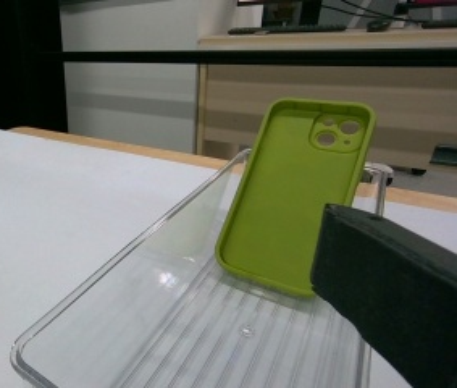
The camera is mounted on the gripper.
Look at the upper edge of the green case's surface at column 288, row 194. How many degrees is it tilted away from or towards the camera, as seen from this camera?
Away from the camera by 26 degrees
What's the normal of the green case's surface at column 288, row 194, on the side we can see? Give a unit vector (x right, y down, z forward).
[-0.12, -0.44, -0.89]
